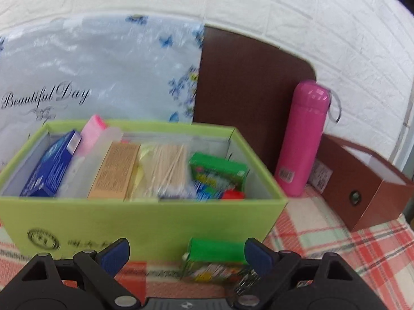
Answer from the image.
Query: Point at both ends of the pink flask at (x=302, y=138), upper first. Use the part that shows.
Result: (x=313, y=81) and (x=286, y=195)
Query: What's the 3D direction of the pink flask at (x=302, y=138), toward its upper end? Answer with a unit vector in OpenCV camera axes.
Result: (0.11, -0.93, -0.34)
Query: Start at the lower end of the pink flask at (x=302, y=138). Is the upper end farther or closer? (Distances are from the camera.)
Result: closer
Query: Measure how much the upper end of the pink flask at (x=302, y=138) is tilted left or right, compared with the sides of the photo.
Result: right by 13 degrees
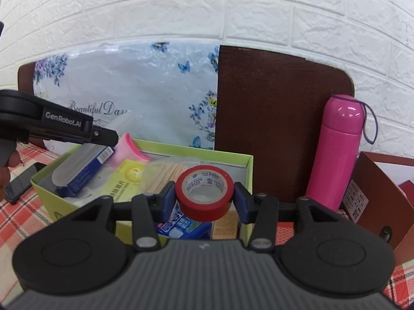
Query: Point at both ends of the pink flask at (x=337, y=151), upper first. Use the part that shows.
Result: (x=348, y=95) and (x=320, y=206)
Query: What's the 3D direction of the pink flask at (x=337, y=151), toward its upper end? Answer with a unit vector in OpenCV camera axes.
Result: (0.05, -0.92, -0.39)
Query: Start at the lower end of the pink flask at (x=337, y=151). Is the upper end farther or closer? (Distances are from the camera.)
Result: closer
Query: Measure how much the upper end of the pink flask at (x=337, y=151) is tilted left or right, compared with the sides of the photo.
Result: right by 14 degrees
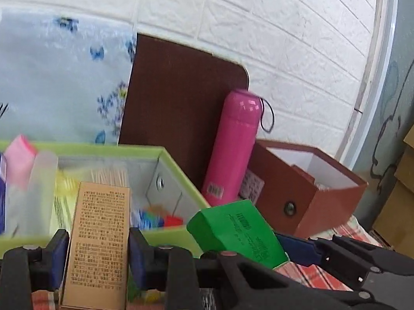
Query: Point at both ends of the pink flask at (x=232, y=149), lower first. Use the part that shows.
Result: (x=215, y=207) and (x=246, y=90)
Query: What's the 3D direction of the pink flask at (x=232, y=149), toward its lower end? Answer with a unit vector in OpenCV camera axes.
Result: (-0.24, 0.92, 0.30)
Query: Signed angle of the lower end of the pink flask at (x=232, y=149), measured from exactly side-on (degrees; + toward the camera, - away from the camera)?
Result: -16
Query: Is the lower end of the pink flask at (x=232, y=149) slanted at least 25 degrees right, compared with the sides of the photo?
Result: no
